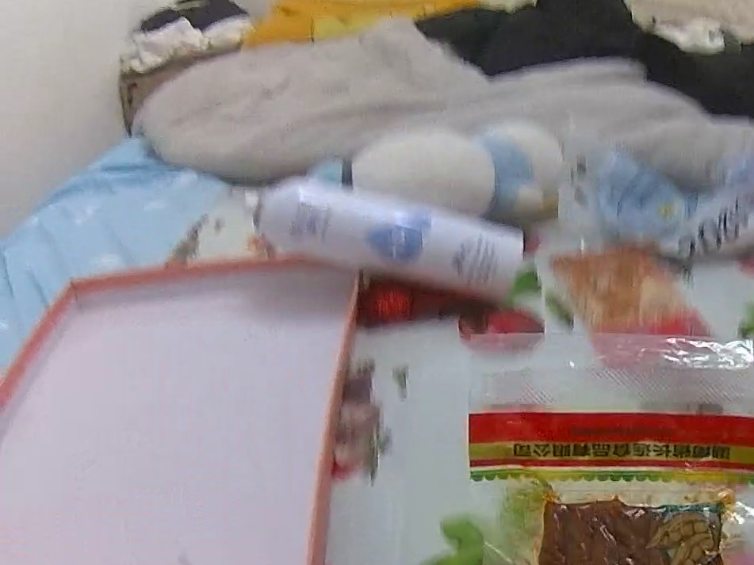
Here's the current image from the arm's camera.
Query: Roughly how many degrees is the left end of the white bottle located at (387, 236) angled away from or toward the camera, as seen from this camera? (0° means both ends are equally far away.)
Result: 3° away
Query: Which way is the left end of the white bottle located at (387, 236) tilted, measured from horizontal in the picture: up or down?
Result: Up
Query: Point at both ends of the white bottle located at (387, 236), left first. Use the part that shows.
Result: (258, 204) and (517, 274)
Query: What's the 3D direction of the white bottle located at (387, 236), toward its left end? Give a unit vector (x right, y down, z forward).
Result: [-0.96, -0.27, 0.04]
